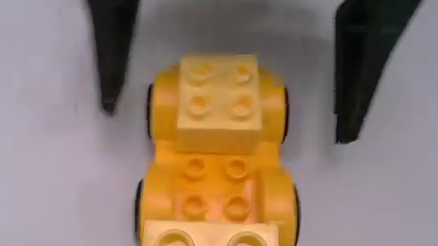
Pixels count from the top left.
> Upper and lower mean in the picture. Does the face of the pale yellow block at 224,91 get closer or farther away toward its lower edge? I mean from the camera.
Closer.
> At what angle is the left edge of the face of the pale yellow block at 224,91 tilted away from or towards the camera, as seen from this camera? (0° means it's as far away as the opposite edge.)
Towards by 2°.
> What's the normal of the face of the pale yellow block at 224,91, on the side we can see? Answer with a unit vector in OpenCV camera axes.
x=0.02, y=-0.54, z=-0.84
